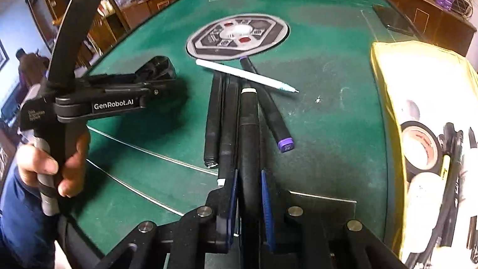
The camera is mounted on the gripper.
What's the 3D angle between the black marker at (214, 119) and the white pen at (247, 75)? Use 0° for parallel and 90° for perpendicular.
54°.

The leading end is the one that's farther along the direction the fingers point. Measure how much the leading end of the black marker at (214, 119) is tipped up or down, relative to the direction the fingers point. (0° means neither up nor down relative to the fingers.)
Up by 38°.

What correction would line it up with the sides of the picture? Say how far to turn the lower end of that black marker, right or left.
Turn it right by 5°.

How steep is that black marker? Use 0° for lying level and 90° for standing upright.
1°.

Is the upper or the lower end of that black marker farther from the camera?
Upper.

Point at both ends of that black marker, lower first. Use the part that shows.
(210, 167) and (219, 71)

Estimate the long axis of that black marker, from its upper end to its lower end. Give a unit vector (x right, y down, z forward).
[0.01, 0.83, -0.56]

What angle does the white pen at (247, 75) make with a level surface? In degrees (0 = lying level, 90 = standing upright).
0°.

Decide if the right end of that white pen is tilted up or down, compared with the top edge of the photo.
Down.

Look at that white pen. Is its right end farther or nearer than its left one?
Nearer.

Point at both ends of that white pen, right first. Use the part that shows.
(298, 92) and (195, 61)

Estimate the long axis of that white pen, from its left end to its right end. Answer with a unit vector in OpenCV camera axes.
[0.80, 0.39, -0.45]

